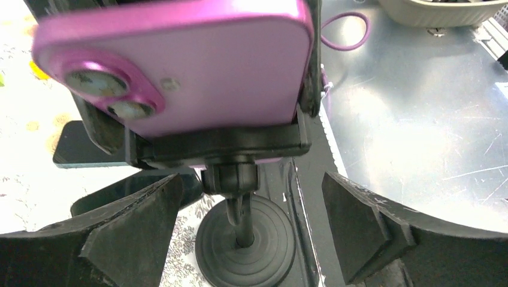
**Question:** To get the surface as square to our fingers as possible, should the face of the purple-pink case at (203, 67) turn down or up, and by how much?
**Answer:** Turn it up by 21°.

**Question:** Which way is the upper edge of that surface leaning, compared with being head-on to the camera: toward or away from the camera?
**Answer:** Toward.

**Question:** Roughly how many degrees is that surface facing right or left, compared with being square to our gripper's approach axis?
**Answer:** Right by 7°.

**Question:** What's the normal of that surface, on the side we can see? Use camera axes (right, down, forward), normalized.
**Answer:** x=0.11, y=0.94, z=-0.33

